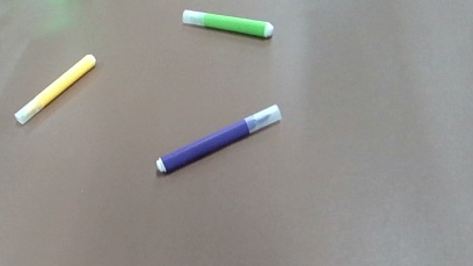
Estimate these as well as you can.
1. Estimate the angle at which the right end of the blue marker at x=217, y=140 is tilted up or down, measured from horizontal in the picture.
Up by 26°
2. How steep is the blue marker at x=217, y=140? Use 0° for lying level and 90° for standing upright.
1°
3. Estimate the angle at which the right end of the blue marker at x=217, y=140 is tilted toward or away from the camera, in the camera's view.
Away from the camera by 12°
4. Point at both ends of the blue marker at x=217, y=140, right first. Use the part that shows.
x=279, y=111 and x=157, y=169
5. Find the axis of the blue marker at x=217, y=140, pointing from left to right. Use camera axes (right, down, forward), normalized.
(0.88, -0.40, 0.25)
